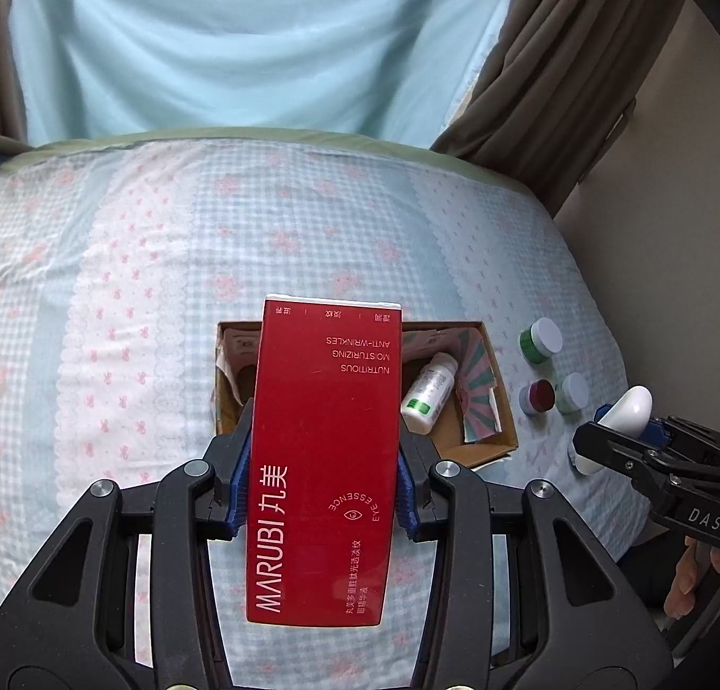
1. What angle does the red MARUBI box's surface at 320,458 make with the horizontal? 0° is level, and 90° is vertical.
13°
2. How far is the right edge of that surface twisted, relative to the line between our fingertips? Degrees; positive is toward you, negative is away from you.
-3
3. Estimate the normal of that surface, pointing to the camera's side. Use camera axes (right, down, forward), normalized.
[0.18, -0.23, -0.96]
